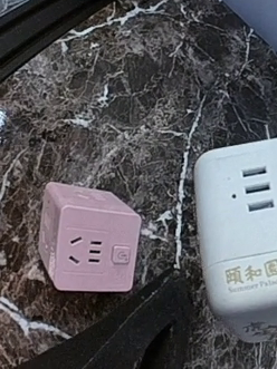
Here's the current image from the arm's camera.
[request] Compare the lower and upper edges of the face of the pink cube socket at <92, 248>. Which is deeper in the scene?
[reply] lower
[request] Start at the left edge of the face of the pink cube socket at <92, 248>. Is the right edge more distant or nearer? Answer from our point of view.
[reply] more distant
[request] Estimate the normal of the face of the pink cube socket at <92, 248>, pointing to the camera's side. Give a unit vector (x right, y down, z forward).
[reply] x=0.38, y=0.22, z=-0.90
